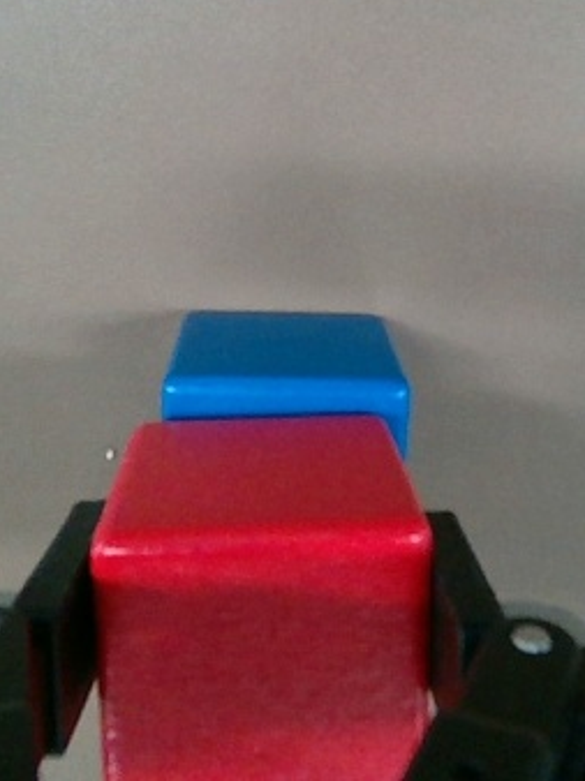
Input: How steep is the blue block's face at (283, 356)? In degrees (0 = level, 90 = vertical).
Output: 88°
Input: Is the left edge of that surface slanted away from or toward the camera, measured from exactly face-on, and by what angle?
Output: 4° toward
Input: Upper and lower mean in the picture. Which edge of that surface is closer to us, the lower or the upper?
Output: lower
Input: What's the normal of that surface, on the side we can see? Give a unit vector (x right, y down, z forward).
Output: x=0.03, y=-0.92, z=-0.38
